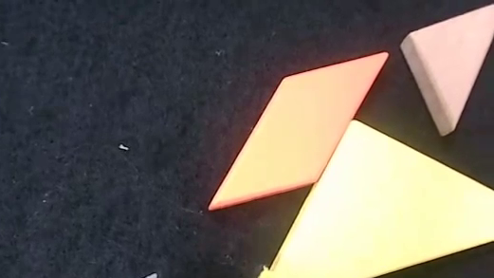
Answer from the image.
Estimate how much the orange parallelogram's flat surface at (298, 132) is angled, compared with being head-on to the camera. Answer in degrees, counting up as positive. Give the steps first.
Normal (right, down, forward): x=0.13, y=-0.30, z=-0.95
Result: 19
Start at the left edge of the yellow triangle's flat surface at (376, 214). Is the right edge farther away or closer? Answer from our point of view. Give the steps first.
Normal (right, down, forward): x=0.11, y=-0.29, z=-0.95
Result: farther away
